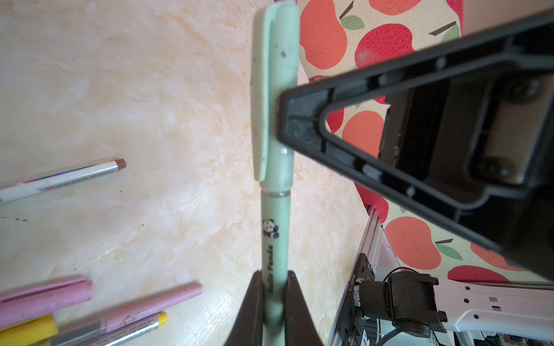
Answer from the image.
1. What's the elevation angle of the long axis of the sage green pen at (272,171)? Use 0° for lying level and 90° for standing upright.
26°
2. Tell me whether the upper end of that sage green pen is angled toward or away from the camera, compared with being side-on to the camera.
Toward the camera
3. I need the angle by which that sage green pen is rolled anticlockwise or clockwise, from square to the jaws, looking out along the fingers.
Anticlockwise by 1°
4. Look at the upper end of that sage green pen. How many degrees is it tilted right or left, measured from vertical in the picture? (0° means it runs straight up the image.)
Left by 1°
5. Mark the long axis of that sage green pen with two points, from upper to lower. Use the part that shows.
(268,0) and (275,345)
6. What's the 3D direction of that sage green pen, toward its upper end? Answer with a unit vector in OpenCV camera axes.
(-0.02, -0.97, -0.26)
